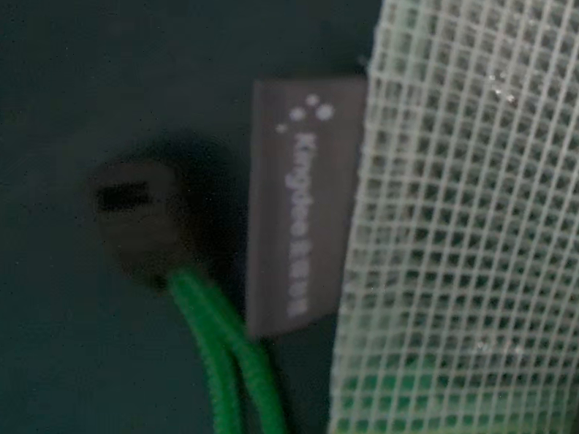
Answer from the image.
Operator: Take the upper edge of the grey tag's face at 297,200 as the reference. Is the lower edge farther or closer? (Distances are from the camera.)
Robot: Farther
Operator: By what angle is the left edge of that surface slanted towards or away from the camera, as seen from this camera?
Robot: 5° away
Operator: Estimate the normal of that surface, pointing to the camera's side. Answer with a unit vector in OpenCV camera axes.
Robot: [-0.08, 0.40, -0.91]
